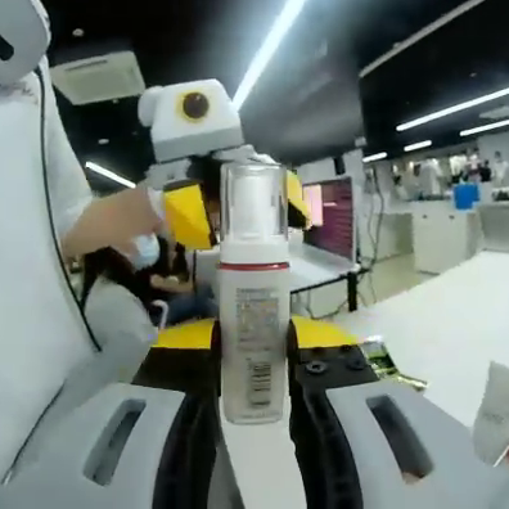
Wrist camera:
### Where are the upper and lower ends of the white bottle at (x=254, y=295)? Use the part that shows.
(x=254, y=163) and (x=253, y=423)

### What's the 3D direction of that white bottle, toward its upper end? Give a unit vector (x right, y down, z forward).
(0.00, -0.99, -0.11)

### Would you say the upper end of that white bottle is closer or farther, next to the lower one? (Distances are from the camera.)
Closer

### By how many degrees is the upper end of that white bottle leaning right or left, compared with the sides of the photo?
0°

